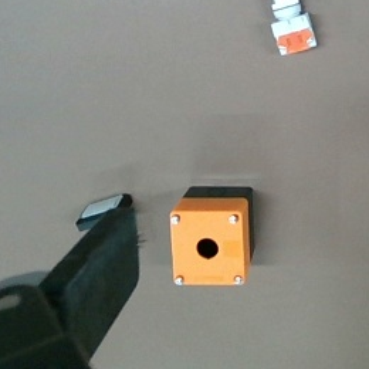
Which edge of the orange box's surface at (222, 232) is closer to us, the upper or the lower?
Upper

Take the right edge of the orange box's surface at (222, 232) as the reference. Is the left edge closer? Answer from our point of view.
Nope

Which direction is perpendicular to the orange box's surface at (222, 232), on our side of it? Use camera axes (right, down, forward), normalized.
(-0.27, 0.37, -0.89)

